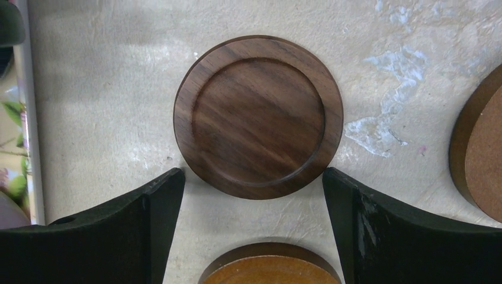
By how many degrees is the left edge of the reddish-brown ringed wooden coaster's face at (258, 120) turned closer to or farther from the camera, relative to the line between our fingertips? 0°
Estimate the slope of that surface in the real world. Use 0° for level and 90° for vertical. 1°
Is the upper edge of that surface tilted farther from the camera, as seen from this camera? No
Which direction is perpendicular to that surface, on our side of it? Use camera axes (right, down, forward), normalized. (-0.01, 0.33, -0.94)
